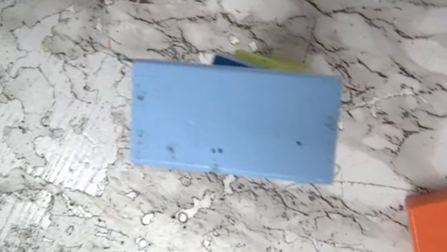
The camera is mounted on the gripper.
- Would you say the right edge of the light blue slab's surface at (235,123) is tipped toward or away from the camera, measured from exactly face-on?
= Toward the camera.
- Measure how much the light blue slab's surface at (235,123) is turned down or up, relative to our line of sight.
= Down by 8°.
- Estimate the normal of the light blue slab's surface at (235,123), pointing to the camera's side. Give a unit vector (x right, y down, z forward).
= x=-0.21, y=0.14, z=-0.97
